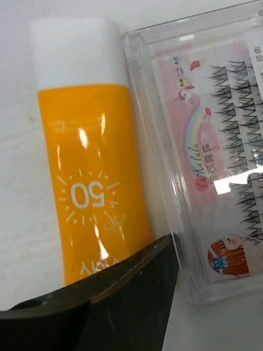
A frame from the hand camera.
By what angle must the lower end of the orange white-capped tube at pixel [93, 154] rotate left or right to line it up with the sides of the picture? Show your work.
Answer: Ends: lower [111, 275]; upper [73, 14]
Result: turn it 8 degrees left
